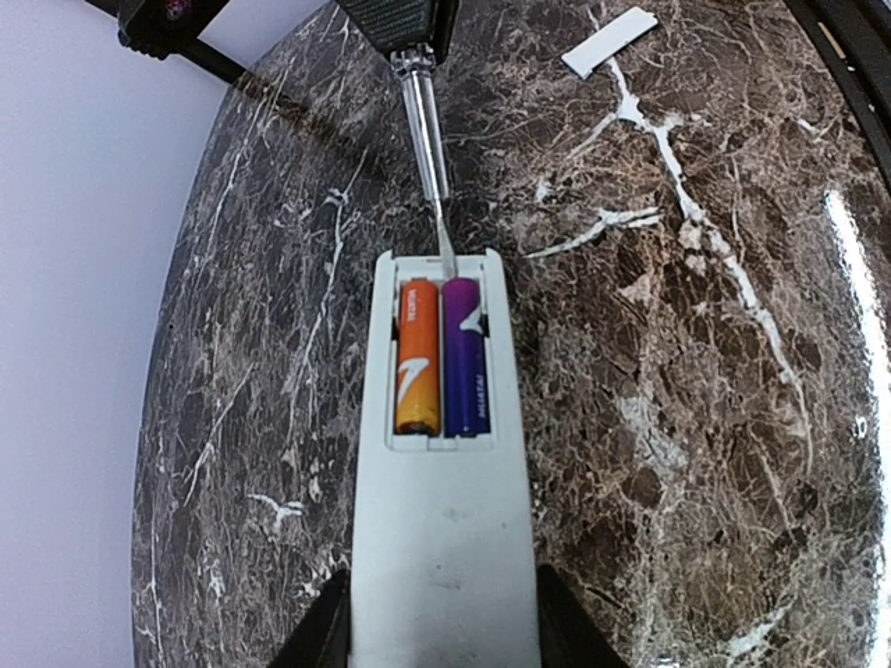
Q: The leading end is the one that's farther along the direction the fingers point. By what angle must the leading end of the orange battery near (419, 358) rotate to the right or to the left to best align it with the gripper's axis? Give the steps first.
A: Ends: upper (421, 280); lower (418, 435)
Axis, lower to upper (right, down, forward): x=-0.01, y=-0.83, z=0.56
Fingers: x=-0.02, y=-0.40, z=0.92
Result: Turn it left by 1°.
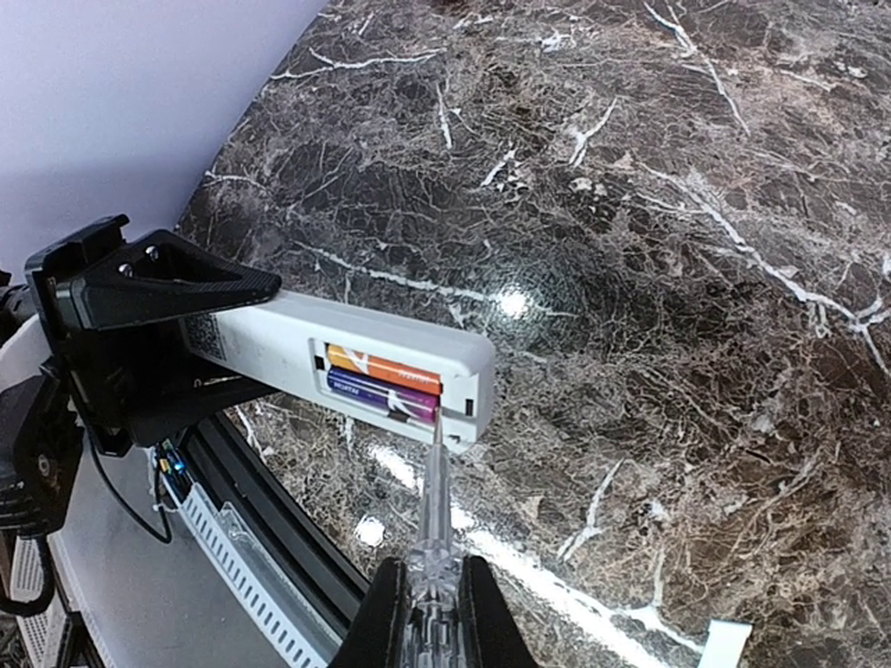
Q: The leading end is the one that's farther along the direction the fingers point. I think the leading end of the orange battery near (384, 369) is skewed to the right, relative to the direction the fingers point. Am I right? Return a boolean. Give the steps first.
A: Ends: left (325, 352); right (442, 386)
Axis, right to left (right, down, forward): x=-0.91, y=-0.21, z=0.37
Fingers: x=-0.02, y=-0.43, z=0.90
Result: False
